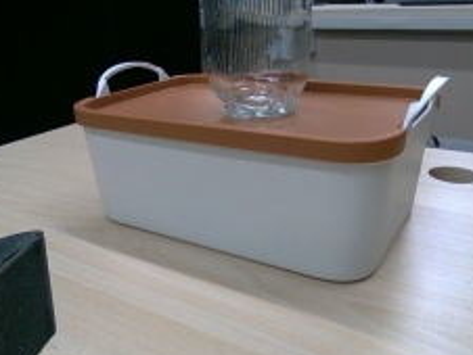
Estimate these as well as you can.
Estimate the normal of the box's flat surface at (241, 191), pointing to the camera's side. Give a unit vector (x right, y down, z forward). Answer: x=-0.51, y=0.40, z=-0.77
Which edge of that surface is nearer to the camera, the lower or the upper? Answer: The upper edge.
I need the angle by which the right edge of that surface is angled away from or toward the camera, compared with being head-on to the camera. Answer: Toward the camera by 33°.
